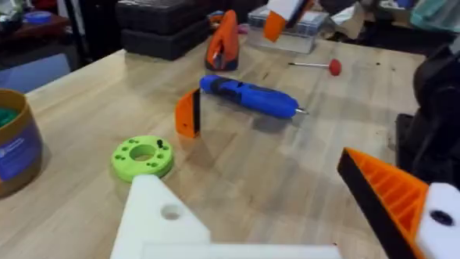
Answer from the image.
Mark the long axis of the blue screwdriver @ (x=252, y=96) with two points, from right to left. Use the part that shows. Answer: (x=307, y=114) and (x=200, y=80)
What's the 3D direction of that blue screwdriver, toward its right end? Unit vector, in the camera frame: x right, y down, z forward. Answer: x=0.83, y=0.34, z=-0.44
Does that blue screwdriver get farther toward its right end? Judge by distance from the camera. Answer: no
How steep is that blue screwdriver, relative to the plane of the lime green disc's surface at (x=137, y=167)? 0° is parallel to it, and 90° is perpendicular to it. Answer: 1°
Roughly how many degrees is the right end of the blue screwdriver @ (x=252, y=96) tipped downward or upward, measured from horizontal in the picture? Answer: 18° down
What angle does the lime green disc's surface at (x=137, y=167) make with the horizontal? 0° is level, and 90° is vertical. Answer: 1°
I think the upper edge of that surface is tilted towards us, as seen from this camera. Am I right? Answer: no
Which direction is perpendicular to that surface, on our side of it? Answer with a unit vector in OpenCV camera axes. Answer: x=0.04, y=-0.81, z=-0.59
